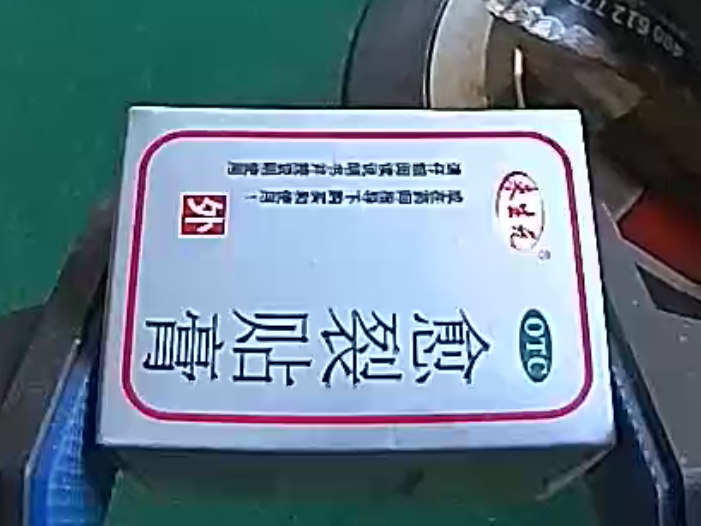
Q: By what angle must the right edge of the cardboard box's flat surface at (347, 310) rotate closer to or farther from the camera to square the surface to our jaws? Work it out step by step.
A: Normal (right, down, forward): [0.05, -0.33, -0.94]
Line between the fingertips: [1.00, 0.00, 0.02]
Result: Turn it closer to the camera by 2°
